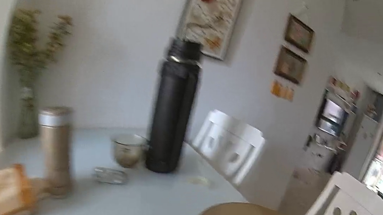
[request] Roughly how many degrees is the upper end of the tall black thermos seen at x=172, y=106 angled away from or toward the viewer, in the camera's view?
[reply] 8° toward
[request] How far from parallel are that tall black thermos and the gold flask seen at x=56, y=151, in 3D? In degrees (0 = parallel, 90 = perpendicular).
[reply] 2°
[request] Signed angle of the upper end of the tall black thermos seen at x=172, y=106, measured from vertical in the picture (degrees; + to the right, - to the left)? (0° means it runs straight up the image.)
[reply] 13
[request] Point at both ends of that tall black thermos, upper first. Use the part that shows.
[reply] x=188, y=40 and x=159, y=173
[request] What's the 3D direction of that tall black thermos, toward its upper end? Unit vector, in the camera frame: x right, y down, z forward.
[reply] (0.23, -0.97, -0.11)
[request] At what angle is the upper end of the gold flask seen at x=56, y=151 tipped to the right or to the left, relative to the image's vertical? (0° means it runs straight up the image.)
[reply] 2° left
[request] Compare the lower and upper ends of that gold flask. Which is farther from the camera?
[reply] lower
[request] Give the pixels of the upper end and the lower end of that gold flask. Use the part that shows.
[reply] x=56, y=106 and x=60, y=196
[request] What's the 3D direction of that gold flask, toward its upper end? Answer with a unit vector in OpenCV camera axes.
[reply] (0.20, -0.97, -0.11)
